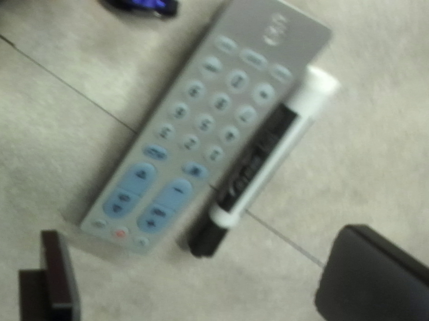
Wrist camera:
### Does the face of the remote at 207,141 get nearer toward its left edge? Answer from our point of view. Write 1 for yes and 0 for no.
1

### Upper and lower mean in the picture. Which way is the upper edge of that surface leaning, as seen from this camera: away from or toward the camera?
Toward the camera.

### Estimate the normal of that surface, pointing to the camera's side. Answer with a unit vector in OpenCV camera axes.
[0.18, 0.54, -0.82]

